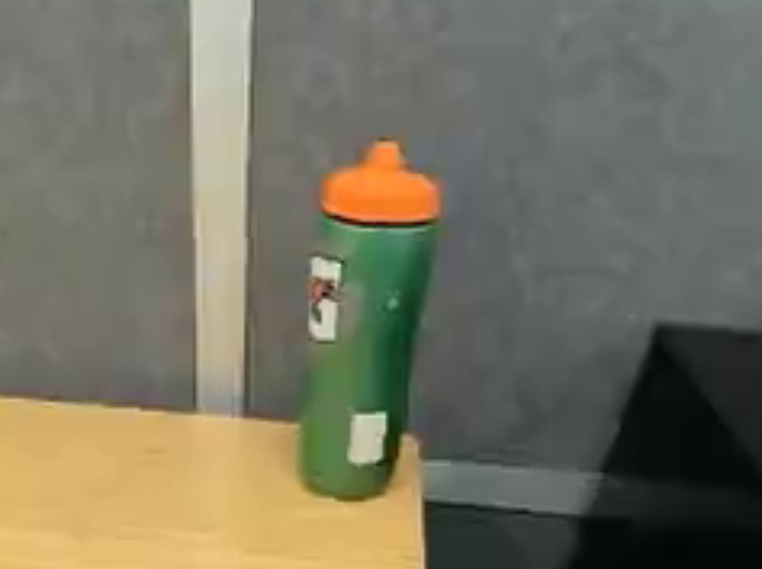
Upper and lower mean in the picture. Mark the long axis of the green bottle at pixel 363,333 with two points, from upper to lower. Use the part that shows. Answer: 387,139 and 342,500
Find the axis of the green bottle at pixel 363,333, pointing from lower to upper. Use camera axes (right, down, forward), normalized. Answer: (0.11, -0.96, -0.25)
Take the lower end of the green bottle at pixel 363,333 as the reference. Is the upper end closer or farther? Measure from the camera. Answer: closer
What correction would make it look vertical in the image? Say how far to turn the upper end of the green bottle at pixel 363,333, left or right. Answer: turn it 7° left
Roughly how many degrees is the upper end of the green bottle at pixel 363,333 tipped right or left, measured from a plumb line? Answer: 1° left
